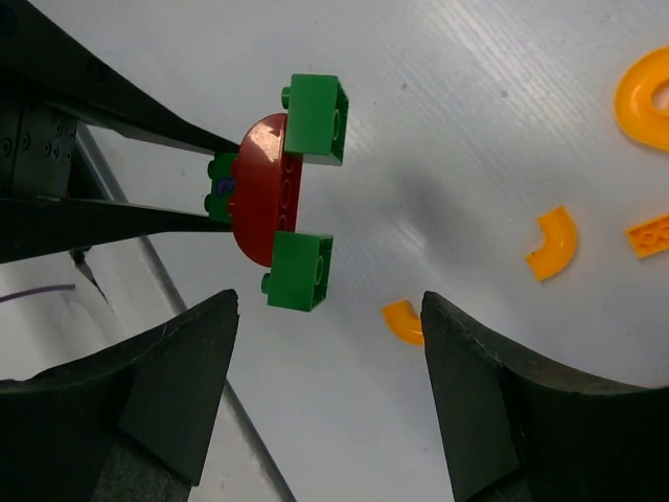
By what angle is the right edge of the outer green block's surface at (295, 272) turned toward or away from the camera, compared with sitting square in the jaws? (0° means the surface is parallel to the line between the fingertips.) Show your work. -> Normal (right, down, forward): [-0.15, 0.04, -0.99]
Line between the fingertips: [1.00, 0.00, -0.03]
Result: toward by 7 deg
